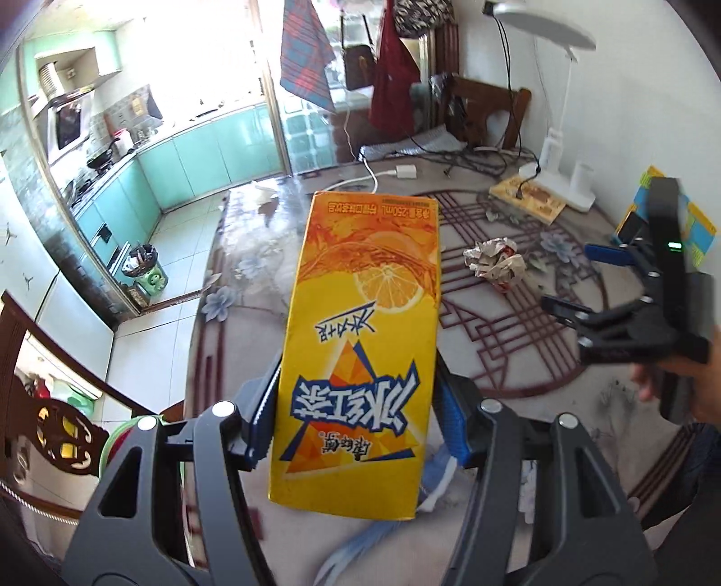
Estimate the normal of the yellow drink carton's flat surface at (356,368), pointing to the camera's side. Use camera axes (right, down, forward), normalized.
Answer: x=-0.04, y=-0.34, z=-0.94
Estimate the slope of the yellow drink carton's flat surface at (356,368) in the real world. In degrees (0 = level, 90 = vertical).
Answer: 20°.
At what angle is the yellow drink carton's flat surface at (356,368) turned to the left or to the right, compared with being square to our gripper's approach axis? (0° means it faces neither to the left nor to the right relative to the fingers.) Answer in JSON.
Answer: {"direction": "left", "degrees": 5}
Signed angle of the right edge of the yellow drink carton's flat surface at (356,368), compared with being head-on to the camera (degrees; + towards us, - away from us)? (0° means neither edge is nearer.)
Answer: 3
